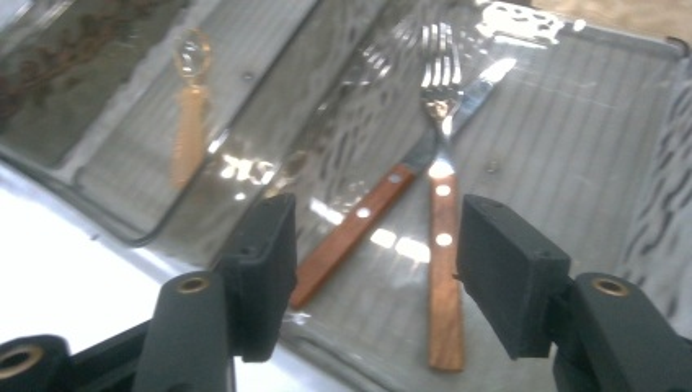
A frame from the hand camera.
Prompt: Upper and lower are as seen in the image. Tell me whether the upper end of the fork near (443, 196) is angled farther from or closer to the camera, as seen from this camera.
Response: farther from the camera

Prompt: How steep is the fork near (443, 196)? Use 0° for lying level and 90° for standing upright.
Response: 4°

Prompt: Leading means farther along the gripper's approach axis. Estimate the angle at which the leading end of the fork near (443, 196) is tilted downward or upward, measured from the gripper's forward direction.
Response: upward by 46°

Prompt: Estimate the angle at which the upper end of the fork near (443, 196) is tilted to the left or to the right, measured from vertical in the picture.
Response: to the left by 1°

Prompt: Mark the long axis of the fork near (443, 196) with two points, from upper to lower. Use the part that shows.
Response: (441, 24) and (445, 369)

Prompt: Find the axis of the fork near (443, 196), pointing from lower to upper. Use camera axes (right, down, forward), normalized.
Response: (0.11, -0.90, 0.43)

